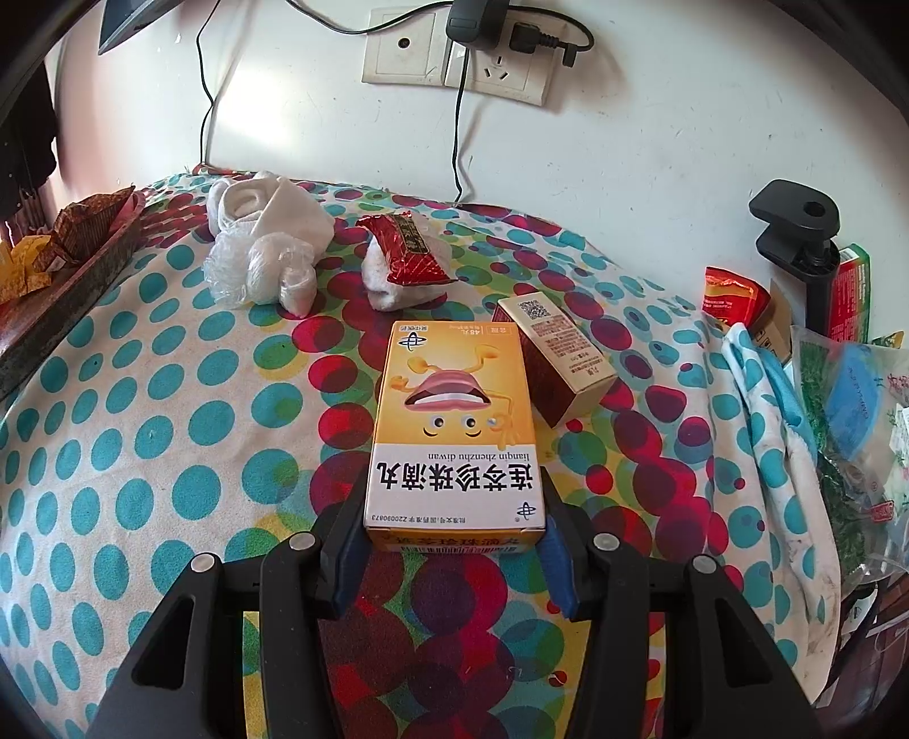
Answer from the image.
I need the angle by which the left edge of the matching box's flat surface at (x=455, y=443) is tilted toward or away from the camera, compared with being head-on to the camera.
1° toward
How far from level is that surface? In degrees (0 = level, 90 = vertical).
7°
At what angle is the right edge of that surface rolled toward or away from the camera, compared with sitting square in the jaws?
1° away
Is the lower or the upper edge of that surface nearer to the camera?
Lower
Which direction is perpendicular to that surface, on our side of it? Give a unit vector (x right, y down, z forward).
x=0.02, y=-0.66, z=-0.75
